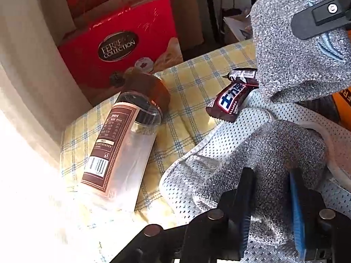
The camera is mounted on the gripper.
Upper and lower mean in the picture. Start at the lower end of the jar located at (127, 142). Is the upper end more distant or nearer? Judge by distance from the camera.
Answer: more distant
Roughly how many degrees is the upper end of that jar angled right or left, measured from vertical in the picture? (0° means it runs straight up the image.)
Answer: 20° right
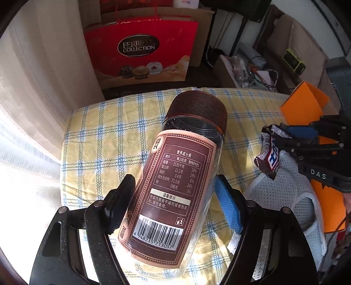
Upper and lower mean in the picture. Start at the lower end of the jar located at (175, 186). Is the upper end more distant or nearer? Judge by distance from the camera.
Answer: more distant
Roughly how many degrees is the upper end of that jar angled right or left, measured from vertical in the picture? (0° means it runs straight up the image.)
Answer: 18° right
